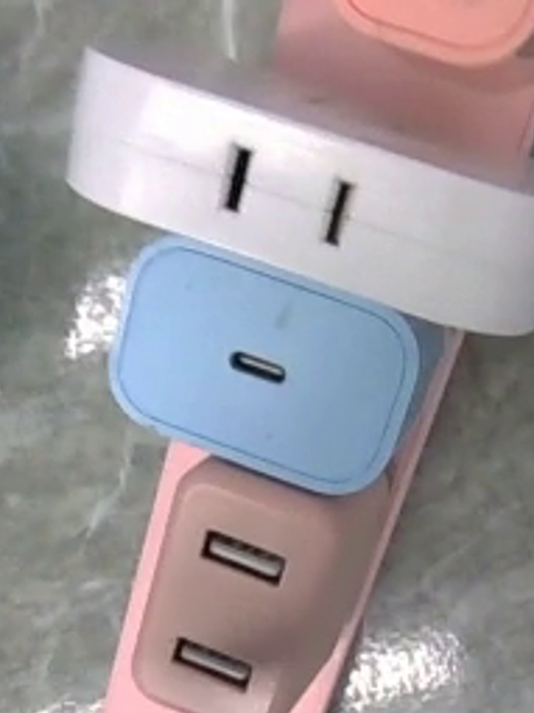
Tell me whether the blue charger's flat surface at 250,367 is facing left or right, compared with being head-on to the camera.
left

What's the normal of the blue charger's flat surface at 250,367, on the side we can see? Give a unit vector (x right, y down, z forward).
(-0.30, 0.11, -0.95)

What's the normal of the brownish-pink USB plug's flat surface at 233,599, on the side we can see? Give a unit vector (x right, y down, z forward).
(-0.28, 0.12, -0.95)

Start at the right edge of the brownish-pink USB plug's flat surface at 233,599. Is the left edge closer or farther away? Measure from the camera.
farther away

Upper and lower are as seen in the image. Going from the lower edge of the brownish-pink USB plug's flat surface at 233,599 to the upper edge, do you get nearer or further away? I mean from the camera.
nearer

